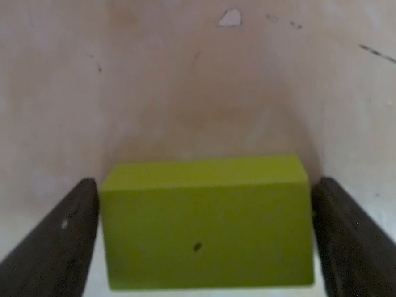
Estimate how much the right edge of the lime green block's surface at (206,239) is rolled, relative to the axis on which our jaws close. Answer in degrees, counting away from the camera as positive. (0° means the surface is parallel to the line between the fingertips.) -4
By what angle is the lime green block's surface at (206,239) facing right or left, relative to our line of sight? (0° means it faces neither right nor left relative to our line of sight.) Left by 5°
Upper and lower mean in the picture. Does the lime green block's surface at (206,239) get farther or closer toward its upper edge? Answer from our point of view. Closer
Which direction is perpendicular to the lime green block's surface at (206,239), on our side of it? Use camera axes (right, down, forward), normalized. [-0.10, 0.39, -0.92]
